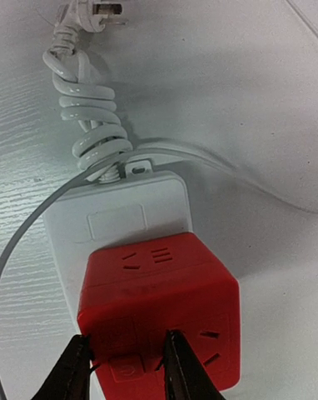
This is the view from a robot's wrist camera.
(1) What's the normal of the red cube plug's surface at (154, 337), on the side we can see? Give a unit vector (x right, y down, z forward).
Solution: [0.17, 0.11, -0.98]
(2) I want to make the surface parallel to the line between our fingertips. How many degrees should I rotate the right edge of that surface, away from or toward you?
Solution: turn it toward me by 3 degrees
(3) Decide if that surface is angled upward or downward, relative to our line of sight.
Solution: down
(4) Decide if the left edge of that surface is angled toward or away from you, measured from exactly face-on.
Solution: toward
